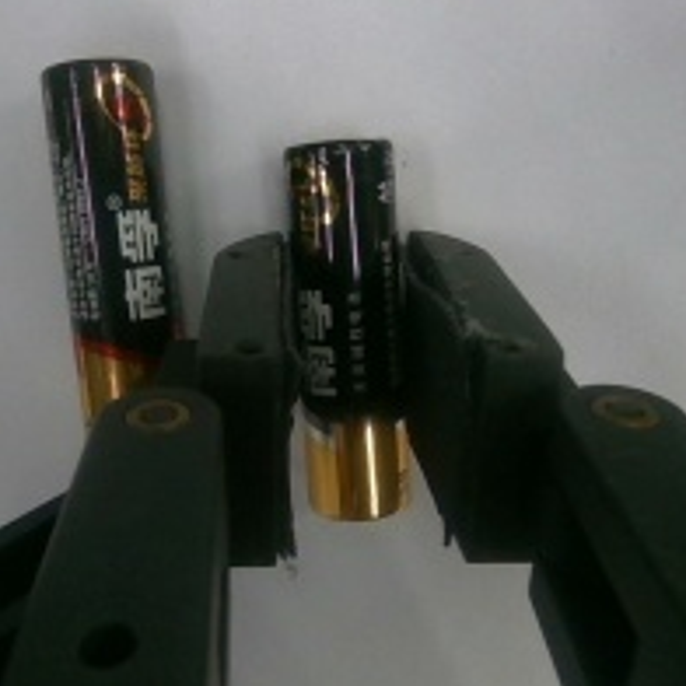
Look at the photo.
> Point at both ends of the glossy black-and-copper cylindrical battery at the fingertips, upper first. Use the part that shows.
<334, 142> and <362, 520>
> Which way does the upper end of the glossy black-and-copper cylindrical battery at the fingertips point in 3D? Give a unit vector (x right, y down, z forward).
(-0.07, -0.99, -0.15)
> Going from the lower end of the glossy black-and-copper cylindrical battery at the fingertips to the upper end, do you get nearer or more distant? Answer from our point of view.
Nearer
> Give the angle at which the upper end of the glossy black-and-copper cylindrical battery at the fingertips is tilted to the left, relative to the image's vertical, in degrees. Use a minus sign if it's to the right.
4
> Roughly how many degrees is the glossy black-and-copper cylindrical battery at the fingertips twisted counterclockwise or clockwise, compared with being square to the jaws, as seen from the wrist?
Counterclockwise by 5°
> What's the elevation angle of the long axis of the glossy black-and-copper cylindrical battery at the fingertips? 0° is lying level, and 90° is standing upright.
3°
